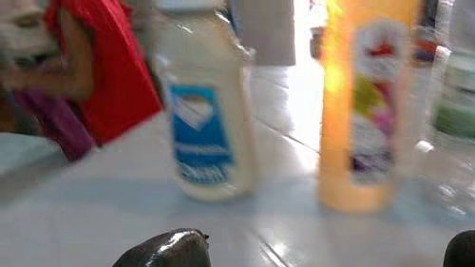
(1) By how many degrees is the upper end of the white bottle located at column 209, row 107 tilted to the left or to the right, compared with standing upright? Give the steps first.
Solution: Ends: upper column 187, row 1; lower column 227, row 199
Axis, lower to upper (right, down, forward): [-0.14, -0.94, -0.30]
Up: [-0.09, -0.92, -0.37]
Result: To the left by 2 deg
